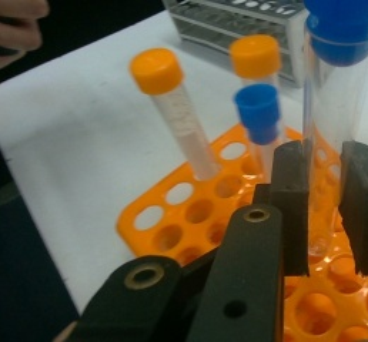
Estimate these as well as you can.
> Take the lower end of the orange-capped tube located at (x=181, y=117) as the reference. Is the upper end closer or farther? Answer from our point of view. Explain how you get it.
Ends: upper (x=148, y=50); lower (x=211, y=177)
Axis, lower to upper (right, down, forward): [-0.33, -0.57, -0.75]
Result: closer
